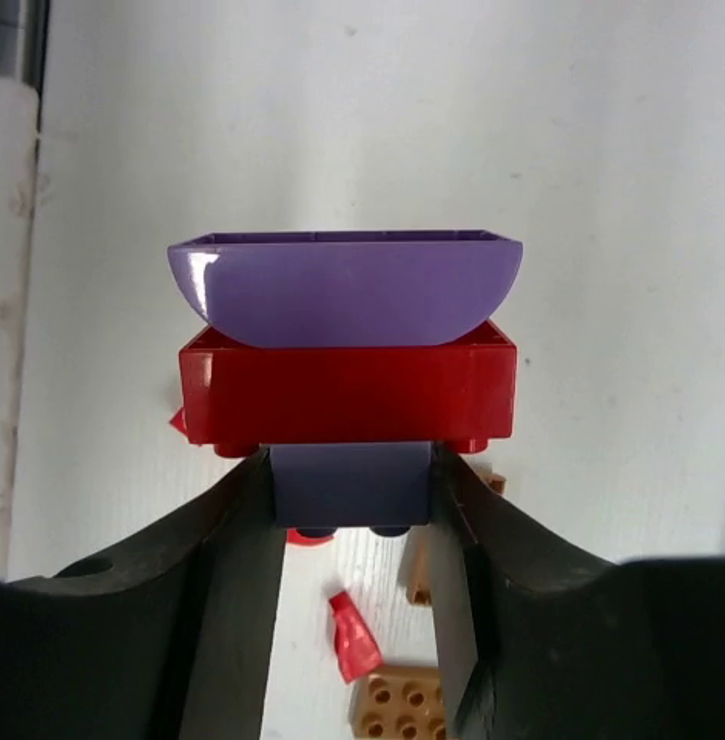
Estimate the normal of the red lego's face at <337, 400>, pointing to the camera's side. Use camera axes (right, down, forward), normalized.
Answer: (0.01, 0.33, -0.94)
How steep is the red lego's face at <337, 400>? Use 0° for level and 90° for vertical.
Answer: 18°
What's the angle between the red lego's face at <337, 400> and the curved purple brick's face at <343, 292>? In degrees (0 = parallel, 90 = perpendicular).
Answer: 3°
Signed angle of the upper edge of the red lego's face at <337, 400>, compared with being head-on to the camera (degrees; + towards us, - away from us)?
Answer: 22
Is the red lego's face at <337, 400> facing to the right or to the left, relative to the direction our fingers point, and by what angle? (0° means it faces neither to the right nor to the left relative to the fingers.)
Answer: right by 2°
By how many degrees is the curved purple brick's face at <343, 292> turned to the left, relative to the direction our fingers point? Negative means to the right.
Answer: -3
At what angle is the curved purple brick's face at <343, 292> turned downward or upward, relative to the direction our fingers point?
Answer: up by 27°
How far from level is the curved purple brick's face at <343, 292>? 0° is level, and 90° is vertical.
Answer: 20°
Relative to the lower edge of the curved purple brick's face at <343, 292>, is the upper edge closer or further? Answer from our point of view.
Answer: closer
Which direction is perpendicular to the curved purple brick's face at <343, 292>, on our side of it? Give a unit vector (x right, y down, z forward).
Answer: (0.02, 0.38, -0.93)
